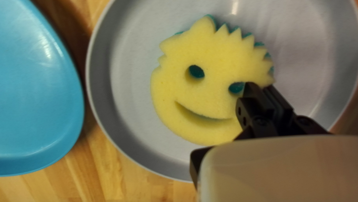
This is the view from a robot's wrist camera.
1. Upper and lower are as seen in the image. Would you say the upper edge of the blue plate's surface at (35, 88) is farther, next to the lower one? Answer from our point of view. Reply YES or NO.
NO
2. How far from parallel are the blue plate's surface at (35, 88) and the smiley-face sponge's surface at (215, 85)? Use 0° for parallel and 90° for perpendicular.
16 degrees
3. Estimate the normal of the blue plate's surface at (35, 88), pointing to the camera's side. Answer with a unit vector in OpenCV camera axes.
x=0.03, y=0.52, z=-0.85
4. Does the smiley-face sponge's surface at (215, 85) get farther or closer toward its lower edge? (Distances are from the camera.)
farther
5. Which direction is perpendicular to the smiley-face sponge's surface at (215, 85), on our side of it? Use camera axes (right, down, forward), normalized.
x=-0.20, y=0.36, z=-0.91
